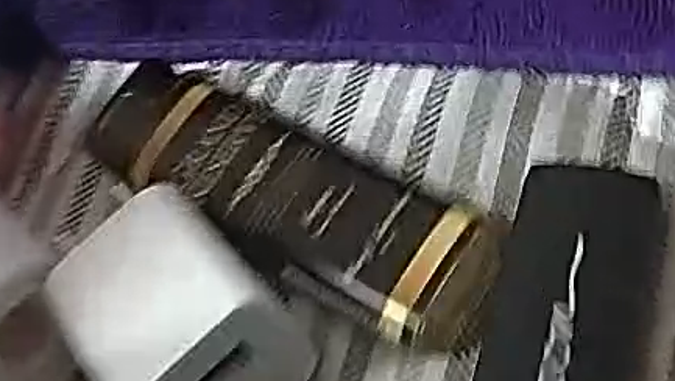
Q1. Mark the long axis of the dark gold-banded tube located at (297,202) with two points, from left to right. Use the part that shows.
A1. (112,84) and (487,315)

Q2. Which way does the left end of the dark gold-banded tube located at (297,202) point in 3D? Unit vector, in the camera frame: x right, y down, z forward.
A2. x=-0.74, y=-0.42, z=0.53

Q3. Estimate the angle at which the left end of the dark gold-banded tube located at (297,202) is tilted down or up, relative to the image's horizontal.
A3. 32° up

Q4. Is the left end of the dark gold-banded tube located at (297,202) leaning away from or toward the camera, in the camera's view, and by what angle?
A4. 36° away

